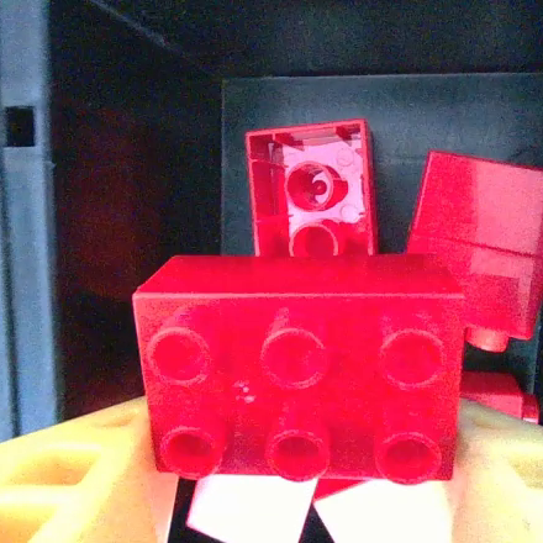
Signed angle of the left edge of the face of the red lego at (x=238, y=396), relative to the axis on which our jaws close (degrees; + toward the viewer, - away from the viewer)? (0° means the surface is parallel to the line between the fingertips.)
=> -4
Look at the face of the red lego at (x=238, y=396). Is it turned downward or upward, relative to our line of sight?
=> down
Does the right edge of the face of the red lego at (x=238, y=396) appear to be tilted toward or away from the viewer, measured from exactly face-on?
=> toward
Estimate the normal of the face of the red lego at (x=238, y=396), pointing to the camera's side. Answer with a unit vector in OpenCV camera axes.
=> (-0.12, 0.32, -0.94)
